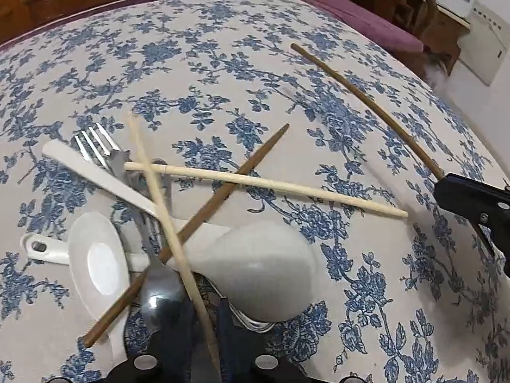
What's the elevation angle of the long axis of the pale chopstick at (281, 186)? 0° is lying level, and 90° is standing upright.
2°
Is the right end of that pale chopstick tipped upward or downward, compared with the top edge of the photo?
Downward
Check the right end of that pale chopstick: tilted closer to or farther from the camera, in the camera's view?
Farther from the camera
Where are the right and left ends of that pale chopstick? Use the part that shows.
(407, 215) and (151, 167)
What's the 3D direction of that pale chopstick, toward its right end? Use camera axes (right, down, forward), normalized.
x=0.98, y=0.16, z=0.08
